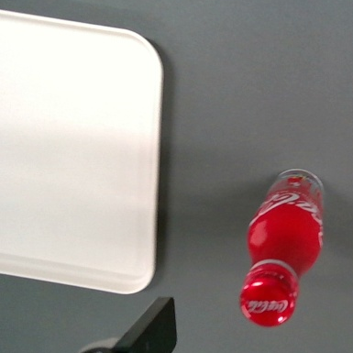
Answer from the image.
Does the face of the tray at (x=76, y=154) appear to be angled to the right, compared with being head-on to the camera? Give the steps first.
Normal (right, down, forward): (-0.37, 0.24, -0.90)
Result: no
